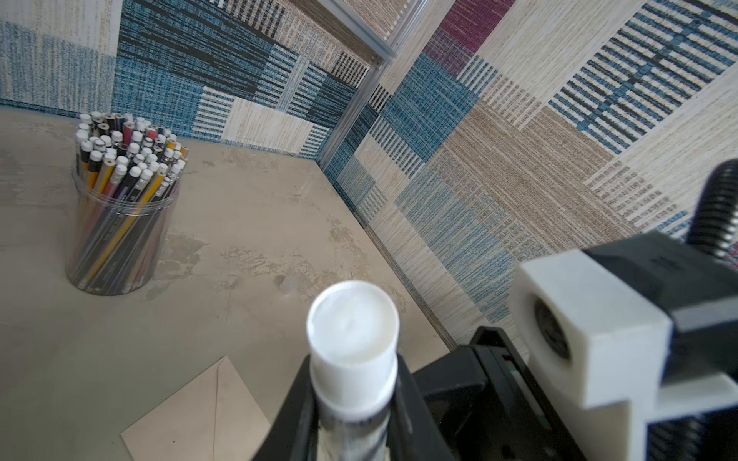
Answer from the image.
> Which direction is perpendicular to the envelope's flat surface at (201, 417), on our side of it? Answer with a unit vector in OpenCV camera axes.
(0.60, -0.65, -0.47)
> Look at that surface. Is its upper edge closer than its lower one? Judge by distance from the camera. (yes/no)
No
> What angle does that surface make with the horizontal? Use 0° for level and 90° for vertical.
0°
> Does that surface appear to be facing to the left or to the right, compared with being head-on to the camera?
Right
